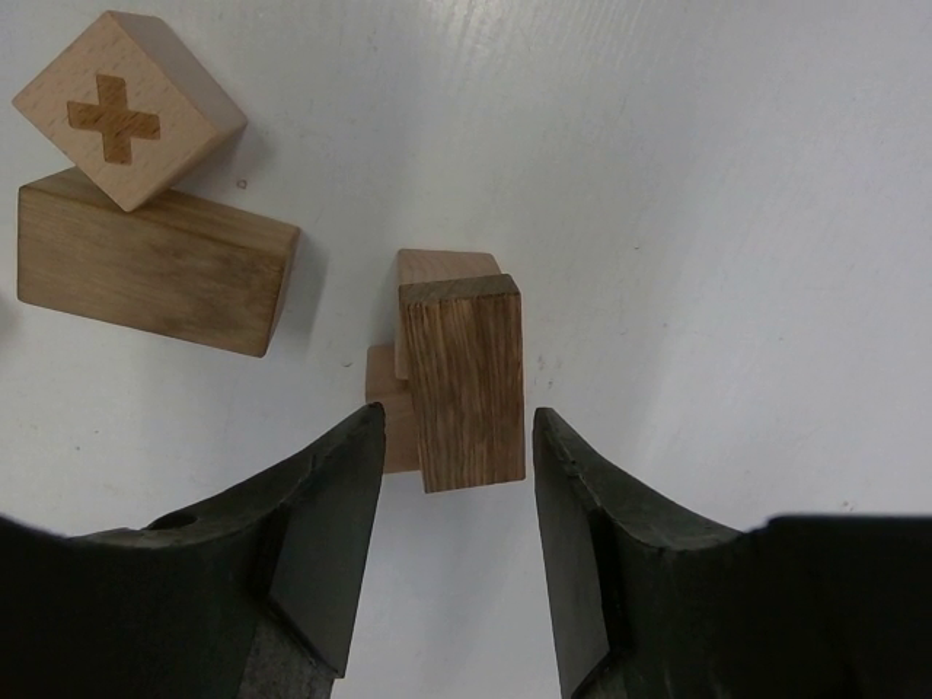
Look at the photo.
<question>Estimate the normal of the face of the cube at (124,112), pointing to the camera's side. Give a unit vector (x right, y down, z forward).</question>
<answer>[0.12, 0.46, -0.88]</answer>
